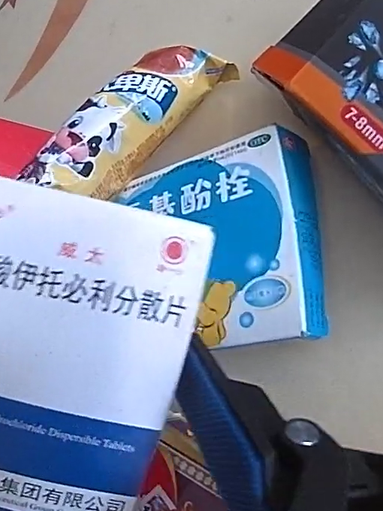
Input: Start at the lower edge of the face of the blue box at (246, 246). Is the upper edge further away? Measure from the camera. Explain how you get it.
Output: Normal (right, down, forward): (-0.49, -0.23, -0.84)
Result: yes
